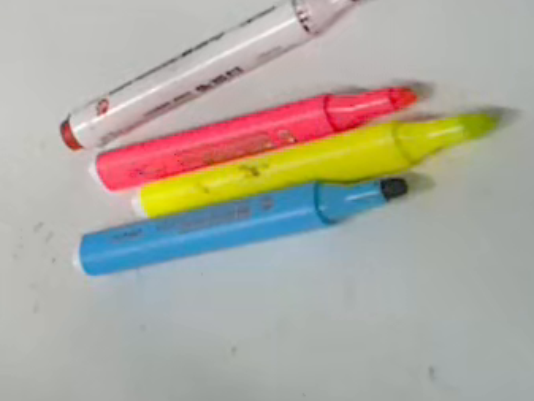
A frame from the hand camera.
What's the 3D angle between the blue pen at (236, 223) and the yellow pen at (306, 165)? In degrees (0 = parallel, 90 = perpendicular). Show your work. Ends: right (409, 187); left (79, 257)
Axis, left to right (right, down, forward): x=0.87, y=-0.22, z=-0.43
Other ends: right (497, 123); left (137, 202)
Other axis, left to right: x=0.89, y=-0.21, z=-0.41
Result: 2 degrees
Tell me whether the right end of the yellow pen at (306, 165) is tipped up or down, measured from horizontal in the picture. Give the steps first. Ends: right (497, 123); left (137, 202)
Result: up
